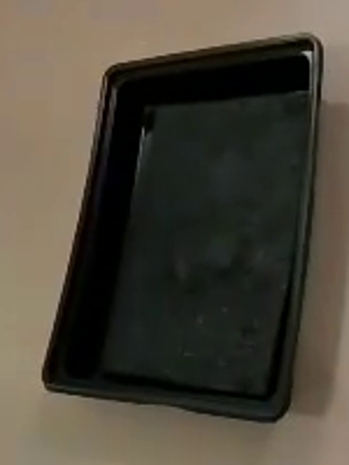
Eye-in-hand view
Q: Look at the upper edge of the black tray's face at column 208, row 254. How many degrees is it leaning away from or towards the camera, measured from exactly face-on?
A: 28 degrees away.
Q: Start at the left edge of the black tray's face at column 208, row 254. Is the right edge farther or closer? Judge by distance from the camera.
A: Closer.
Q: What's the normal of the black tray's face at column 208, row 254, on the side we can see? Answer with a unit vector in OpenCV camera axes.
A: [-0.46, -0.44, -0.77]
